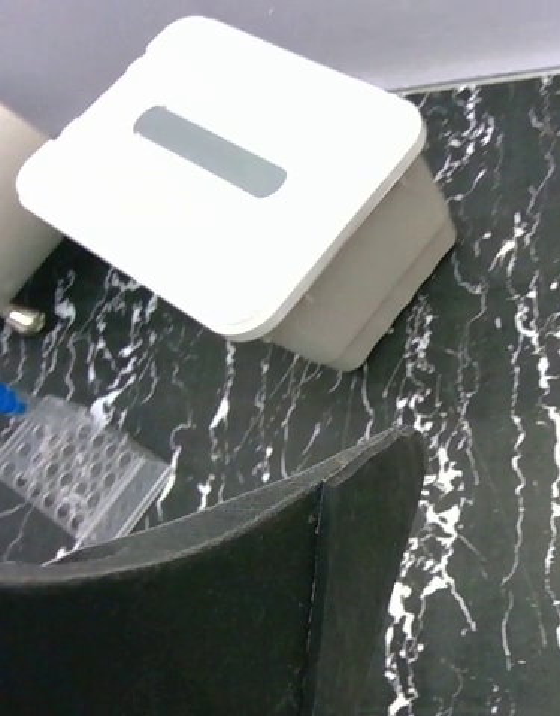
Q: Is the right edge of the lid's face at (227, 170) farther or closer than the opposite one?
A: Closer
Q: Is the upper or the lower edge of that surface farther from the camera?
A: Upper
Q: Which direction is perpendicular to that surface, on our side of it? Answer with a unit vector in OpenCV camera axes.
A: [-0.57, -0.38, -0.73]
